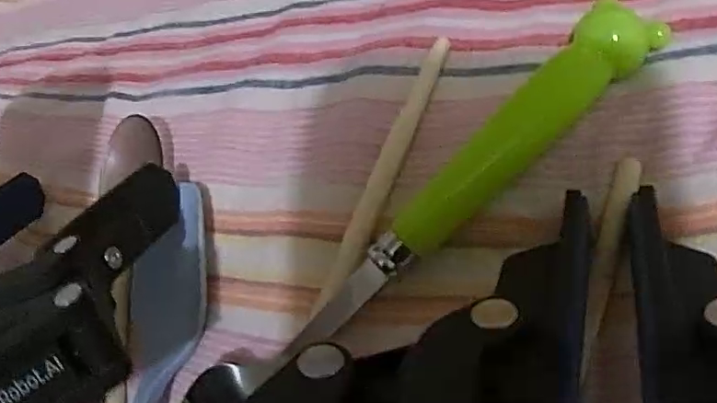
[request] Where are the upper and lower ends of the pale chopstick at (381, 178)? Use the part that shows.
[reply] (448, 39) and (323, 319)
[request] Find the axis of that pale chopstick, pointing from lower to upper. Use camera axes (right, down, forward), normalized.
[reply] (0.42, -0.90, 0.14)
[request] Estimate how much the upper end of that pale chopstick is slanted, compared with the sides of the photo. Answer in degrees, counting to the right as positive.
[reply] 24
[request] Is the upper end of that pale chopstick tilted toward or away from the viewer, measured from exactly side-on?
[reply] Away.
